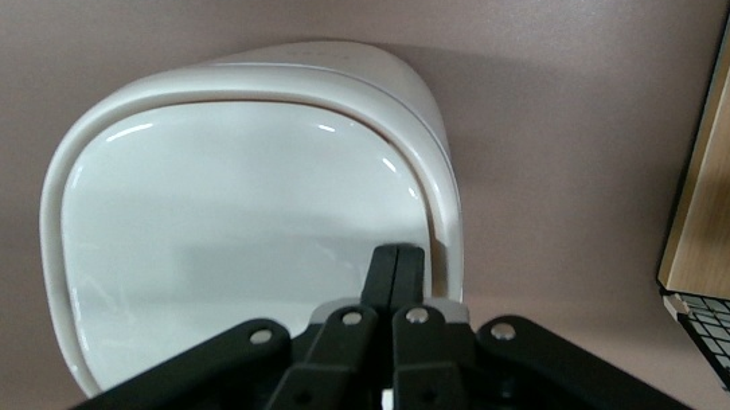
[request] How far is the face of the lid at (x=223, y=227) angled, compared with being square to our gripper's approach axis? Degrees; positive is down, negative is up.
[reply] 2
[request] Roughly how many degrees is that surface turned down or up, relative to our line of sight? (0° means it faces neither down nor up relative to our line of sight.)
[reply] 26 degrees down.
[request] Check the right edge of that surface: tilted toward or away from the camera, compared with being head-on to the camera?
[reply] Toward.
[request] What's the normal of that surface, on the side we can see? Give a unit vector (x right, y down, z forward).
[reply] [-0.14, 0.38, -0.91]
